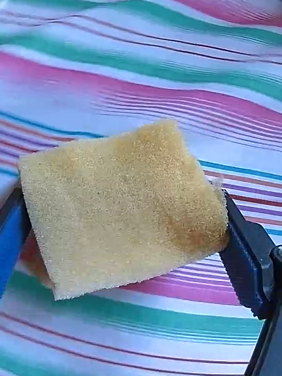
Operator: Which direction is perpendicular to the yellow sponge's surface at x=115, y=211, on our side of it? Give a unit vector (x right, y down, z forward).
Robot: [0.07, -0.23, -0.97]
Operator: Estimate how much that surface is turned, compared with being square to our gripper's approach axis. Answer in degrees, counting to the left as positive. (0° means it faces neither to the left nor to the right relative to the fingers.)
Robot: 0
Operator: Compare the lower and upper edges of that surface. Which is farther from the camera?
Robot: The upper edge
